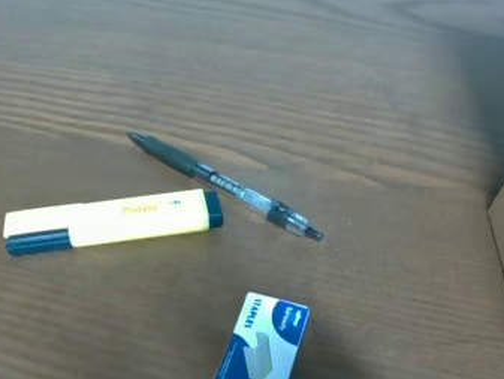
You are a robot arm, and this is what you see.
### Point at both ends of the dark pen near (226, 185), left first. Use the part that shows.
(127, 133) and (323, 236)

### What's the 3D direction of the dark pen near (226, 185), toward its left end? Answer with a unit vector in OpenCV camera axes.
[-0.83, -0.43, 0.36]

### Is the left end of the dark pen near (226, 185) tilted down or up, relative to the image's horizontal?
Up.

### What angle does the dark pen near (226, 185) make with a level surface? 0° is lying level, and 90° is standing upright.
0°.

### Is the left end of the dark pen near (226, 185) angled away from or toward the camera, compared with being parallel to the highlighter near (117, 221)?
Away.

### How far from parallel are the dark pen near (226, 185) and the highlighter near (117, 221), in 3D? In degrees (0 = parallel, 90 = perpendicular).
48°.

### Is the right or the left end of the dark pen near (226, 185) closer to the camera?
Right.

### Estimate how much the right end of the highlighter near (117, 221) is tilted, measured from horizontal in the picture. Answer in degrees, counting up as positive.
7

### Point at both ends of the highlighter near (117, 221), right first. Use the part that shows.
(221, 208) and (3, 235)

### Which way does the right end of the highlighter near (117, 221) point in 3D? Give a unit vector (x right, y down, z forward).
[0.97, -0.11, 0.22]

